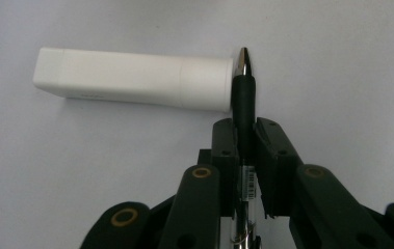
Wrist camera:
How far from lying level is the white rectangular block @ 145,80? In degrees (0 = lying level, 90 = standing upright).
1 degree.
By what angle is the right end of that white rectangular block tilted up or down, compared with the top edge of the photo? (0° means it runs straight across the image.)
6 degrees down.
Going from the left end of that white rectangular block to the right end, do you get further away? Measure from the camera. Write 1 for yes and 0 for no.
0
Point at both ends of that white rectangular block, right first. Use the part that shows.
231,90 and 32,67
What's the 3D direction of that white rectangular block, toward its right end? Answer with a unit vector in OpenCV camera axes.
x=0.99, y=0.12, z=-0.13
